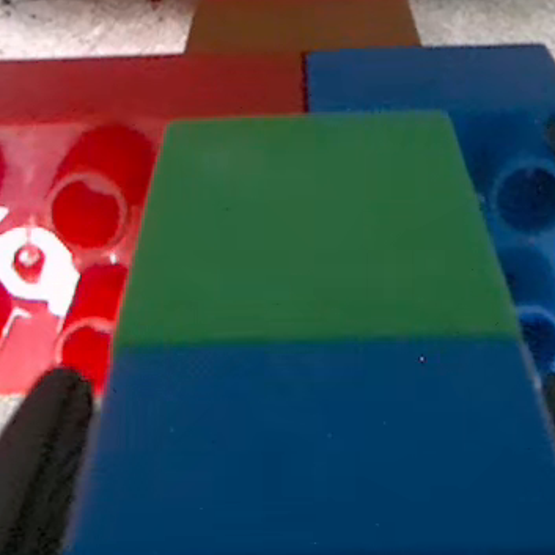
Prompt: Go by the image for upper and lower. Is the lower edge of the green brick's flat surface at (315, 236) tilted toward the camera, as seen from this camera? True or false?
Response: True

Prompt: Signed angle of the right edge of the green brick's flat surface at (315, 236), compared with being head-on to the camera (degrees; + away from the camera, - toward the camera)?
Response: 1

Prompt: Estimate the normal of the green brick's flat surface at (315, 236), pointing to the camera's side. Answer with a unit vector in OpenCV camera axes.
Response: (0.00, -0.82, -0.57)

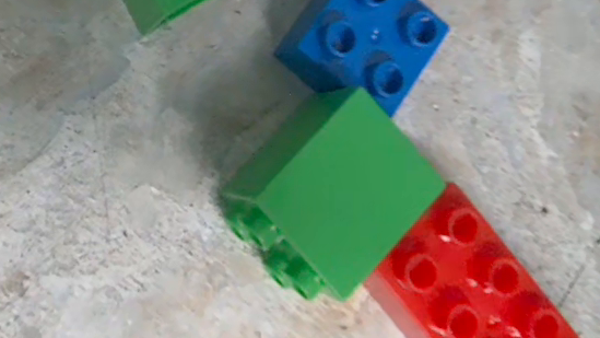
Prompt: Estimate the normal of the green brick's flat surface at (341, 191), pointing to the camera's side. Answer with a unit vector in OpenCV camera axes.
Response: (0.39, 0.03, -0.92)

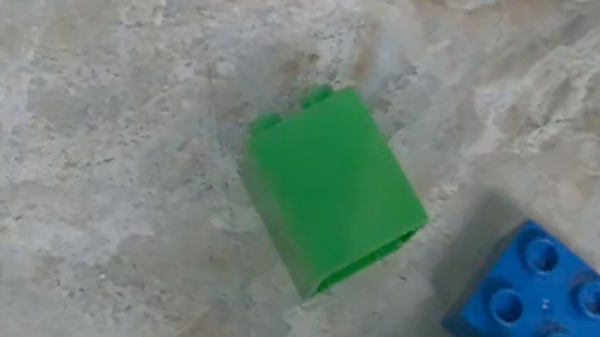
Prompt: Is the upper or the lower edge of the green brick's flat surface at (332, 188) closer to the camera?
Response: Lower

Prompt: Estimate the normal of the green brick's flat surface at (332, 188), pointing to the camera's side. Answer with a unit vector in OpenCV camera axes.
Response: (0.10, -0.30, -0.95)

